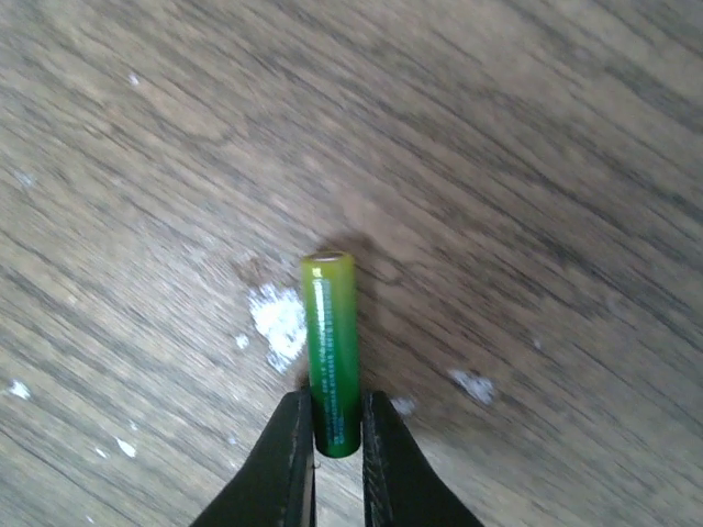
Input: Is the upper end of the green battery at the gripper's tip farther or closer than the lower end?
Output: Closer.
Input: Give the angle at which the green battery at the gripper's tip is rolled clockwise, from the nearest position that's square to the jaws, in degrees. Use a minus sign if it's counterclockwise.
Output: -3
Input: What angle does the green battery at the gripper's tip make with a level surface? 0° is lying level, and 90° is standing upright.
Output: 1 degree.
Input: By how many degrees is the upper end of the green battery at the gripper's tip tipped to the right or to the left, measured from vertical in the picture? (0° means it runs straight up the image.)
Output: 3 degrees left.
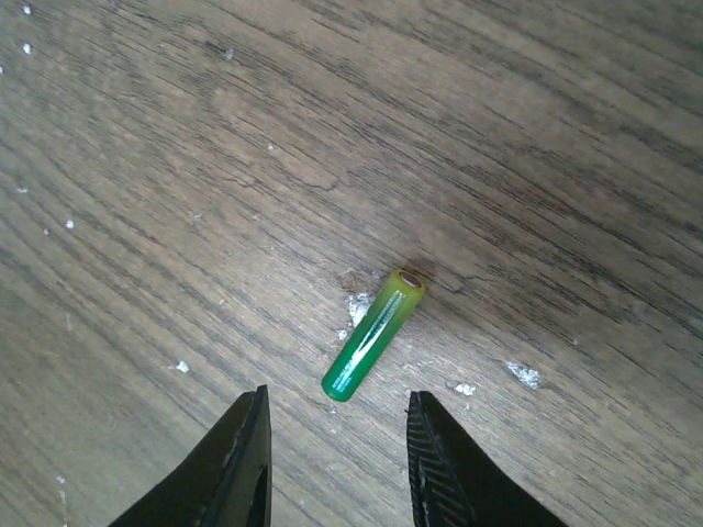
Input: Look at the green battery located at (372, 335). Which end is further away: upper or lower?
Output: Lower.
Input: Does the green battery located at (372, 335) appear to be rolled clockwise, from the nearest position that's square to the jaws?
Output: Yes.
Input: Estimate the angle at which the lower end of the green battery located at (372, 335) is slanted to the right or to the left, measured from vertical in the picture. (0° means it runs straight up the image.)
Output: 35 degrees left.
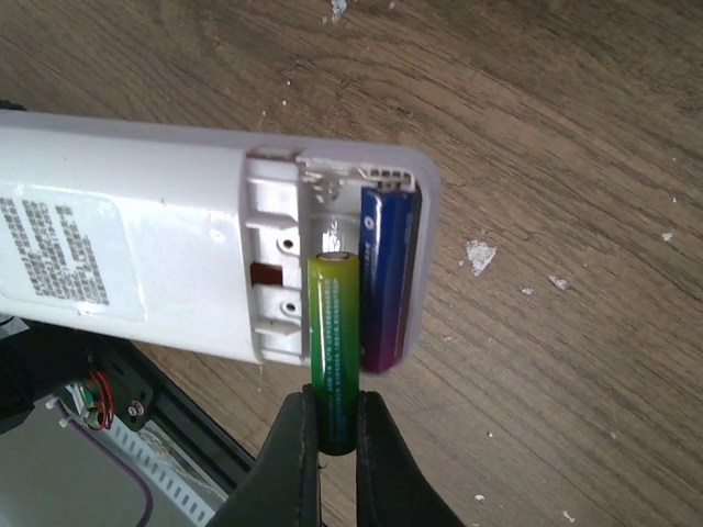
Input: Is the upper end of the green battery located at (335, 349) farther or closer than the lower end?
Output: Closer.
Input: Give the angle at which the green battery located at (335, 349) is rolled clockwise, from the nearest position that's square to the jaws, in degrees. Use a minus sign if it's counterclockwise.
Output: -1
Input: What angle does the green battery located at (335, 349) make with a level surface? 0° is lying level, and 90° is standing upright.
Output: 5 degrees.
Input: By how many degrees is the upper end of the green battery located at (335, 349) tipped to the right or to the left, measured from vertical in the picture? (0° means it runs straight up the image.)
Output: 2 degrees left.
